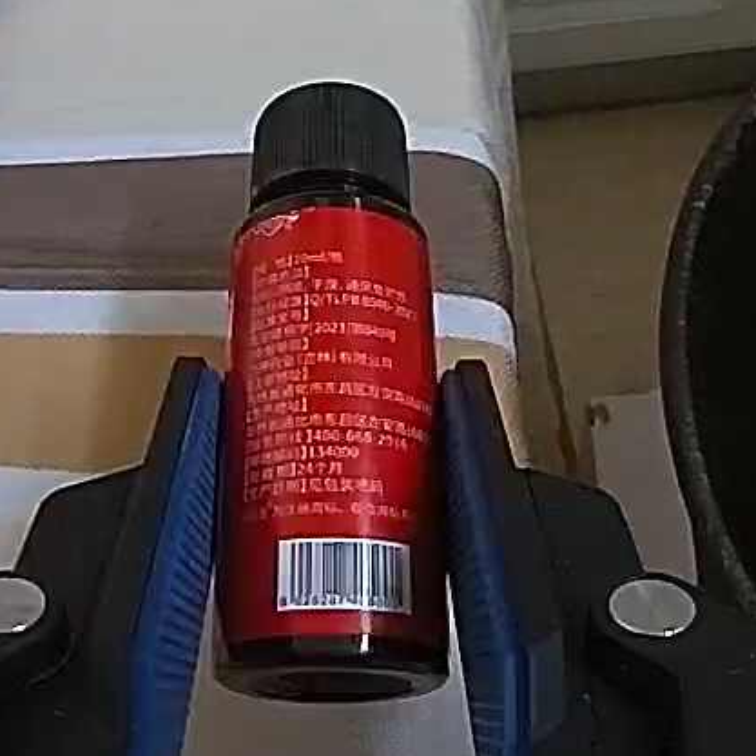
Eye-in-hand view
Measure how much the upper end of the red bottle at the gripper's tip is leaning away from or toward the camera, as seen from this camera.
28 deg away from the camera
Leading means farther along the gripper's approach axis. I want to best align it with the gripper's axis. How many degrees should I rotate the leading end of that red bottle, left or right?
turn it 2 deg right
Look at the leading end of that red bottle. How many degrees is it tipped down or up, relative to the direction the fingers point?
35 deg up
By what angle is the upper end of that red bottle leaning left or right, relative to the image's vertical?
2 deg left
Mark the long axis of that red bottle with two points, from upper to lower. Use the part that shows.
(x=318, y=82) and (x=338, y=702)
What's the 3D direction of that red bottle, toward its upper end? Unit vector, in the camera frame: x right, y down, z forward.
[-0.05, -0.89, 0.45]
